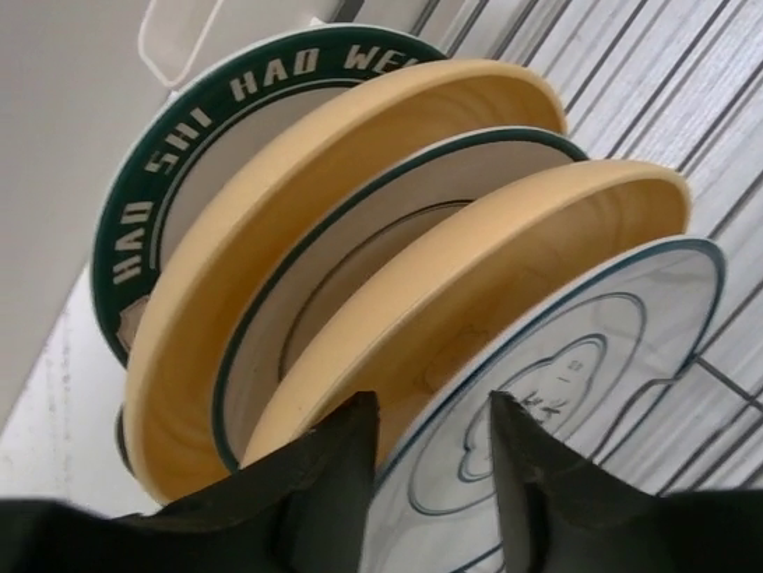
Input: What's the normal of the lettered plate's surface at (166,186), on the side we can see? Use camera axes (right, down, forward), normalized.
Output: [0.62, 0.61, -0.50]
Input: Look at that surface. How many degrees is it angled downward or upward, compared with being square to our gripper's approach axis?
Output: down by 11 deg
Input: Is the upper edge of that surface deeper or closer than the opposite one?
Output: closer
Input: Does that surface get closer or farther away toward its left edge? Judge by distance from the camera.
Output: closer
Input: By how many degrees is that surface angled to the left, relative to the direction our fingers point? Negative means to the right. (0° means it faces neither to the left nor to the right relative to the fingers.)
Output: -43
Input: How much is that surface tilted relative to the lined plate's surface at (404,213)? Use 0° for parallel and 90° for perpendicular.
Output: 14 deg
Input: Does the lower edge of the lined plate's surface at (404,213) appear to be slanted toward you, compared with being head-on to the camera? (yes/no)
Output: no
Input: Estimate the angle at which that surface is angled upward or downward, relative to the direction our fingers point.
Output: up by 2 deg
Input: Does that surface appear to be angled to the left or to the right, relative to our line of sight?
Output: right
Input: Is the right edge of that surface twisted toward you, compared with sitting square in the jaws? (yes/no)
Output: no
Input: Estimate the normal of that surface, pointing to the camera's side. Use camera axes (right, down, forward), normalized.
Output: [0.47, 0.57, -0.68]
